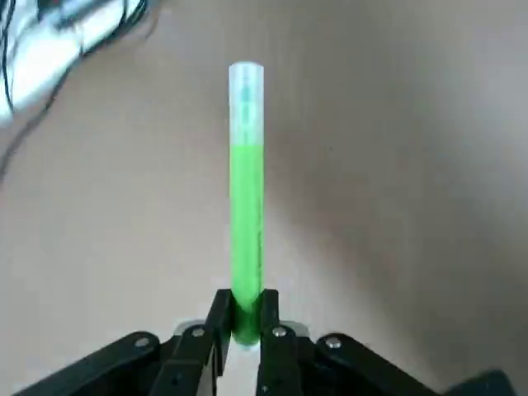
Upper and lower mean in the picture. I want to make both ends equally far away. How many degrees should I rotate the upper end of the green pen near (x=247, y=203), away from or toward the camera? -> Turn it 3° away from the camera
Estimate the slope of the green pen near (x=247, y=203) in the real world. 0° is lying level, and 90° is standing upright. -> 1°
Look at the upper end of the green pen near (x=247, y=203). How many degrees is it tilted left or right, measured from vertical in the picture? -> 0°
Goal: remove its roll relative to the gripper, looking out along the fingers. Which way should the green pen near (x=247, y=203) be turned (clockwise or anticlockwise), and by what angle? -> 0°
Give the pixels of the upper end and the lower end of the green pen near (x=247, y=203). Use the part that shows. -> (x=247, y=62) and (x=248, y=344)
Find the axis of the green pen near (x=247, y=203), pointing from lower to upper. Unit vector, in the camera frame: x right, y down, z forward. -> x=0.00, y=-1.00, z=-0.03
